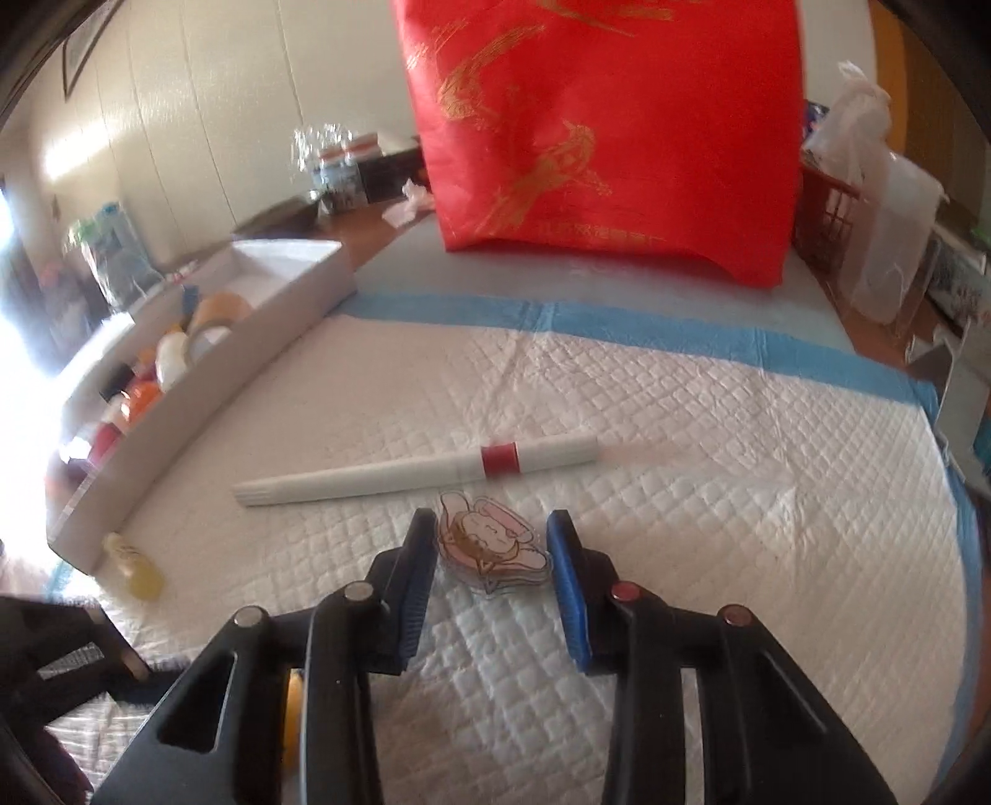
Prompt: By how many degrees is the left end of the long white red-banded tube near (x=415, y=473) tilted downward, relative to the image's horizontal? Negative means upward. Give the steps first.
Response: Ends: left (x=233, y=496); right (x=597, y=442)
Result: 8

